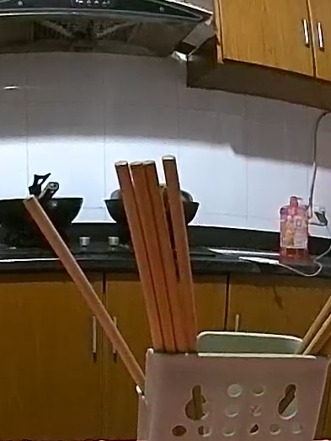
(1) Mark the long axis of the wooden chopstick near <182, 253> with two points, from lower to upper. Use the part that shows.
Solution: <192, 351> and <168, 156>
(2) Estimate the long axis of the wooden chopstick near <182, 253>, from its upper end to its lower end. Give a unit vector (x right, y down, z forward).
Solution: [0.12, 0.90, 0.43]
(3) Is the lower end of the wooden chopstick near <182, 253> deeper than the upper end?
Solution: Yes
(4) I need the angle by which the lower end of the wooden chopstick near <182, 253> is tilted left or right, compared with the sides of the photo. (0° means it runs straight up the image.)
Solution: Right by 7 deg
